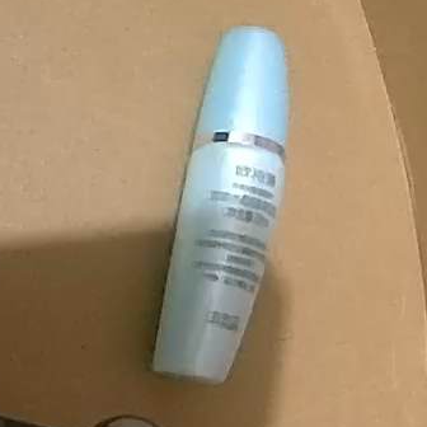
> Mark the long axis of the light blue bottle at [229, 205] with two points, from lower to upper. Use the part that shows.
[186, 380] and [254, 26]
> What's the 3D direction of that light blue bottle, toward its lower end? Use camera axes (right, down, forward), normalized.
[-0.18, 0.96, -0.19]
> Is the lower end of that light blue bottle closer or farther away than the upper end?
closer
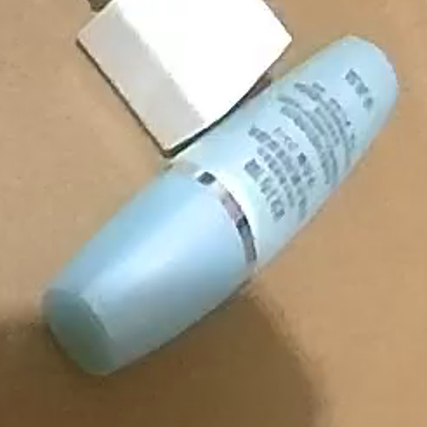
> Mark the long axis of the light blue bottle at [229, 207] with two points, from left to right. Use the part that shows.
[63, 349] and [383, 53]
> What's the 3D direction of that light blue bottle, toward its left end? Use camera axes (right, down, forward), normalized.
[-0.67, 0.56, -0.49]
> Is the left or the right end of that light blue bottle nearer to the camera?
left
